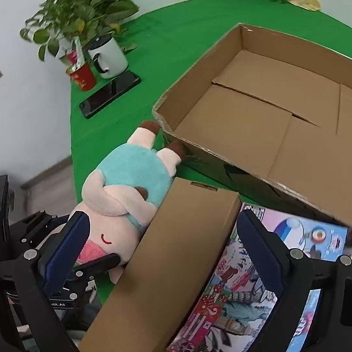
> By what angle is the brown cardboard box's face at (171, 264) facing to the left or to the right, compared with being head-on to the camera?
14 degrees left
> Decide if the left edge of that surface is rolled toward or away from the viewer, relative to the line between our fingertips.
away
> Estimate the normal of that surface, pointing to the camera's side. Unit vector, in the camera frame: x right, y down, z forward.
(-0.23, -0.44, -0.87)
